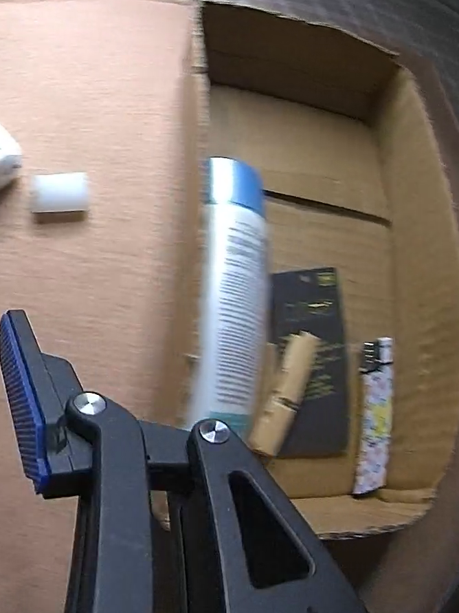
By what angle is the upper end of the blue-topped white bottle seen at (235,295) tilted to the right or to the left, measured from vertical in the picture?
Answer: 3 deg right
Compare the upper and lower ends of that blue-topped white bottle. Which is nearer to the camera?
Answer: lower
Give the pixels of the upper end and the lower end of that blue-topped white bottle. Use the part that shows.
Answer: (230,156) and (217,434)
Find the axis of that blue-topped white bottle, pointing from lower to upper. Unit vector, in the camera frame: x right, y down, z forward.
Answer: (0.03, -0.95, 0.31)
